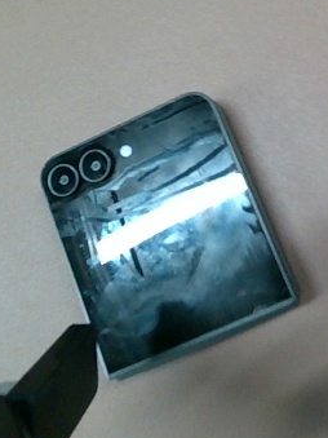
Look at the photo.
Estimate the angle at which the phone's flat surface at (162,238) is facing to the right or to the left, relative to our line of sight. left by 21°
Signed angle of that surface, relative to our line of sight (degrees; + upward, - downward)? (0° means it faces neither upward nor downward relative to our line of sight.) -4
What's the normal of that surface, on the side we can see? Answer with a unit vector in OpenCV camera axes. (-0.35, 0.02, -0.93)
